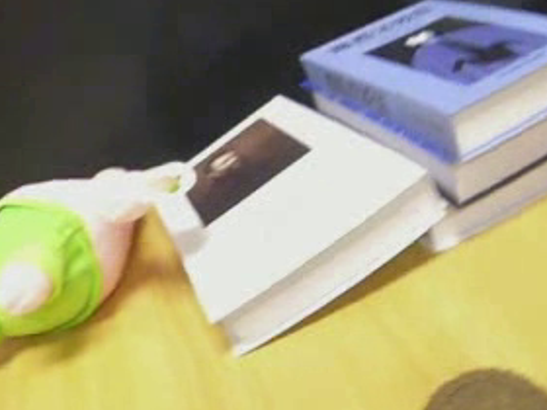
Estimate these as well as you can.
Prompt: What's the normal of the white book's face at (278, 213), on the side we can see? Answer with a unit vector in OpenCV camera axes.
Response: (-0.51, -0.71, -0.48)

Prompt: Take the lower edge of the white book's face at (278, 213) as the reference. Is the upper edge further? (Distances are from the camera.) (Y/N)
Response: Y

